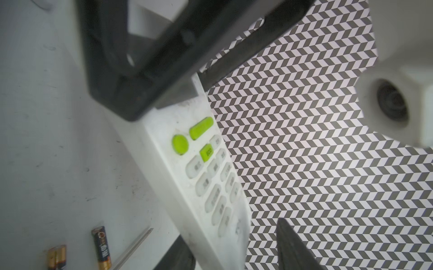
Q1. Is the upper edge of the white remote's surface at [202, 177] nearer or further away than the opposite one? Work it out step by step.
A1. Normal (right, down, forward): x=0.84, y=-0.30, z=-0.46
Result: further away

